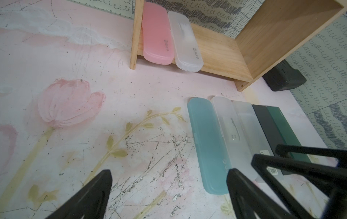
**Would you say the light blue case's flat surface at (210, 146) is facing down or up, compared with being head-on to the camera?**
up

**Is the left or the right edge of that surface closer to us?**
the left edge

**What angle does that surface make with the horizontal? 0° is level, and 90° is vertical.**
1 degree

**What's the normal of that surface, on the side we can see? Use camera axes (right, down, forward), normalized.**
[0.34, -0.47, -0.81]

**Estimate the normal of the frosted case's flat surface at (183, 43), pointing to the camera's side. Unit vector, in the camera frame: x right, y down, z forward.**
[0.30, -0.45, -0.84]

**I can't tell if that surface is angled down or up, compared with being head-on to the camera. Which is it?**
up

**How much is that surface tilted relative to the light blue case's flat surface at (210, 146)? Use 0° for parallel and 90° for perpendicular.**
3 degrees

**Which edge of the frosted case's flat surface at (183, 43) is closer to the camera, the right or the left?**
the left edge

